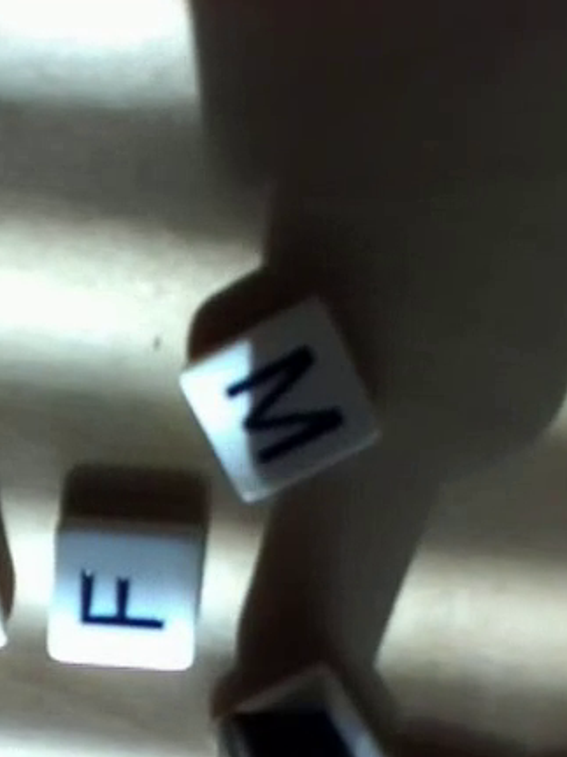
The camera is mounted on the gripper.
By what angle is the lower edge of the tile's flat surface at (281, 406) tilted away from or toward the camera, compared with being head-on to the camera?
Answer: Away from the camera by 12°
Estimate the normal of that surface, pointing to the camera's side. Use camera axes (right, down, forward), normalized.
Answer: (0.10, 0.19, -0.98)
